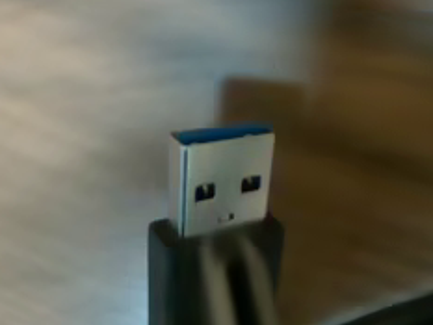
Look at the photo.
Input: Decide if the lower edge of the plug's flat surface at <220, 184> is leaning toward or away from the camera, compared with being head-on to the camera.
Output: away from the camera
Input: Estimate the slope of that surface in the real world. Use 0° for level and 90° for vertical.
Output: 38°
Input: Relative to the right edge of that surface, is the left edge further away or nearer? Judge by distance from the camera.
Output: nearer
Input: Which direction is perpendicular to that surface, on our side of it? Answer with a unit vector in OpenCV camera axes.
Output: (0.42, 0.34, -0.84)
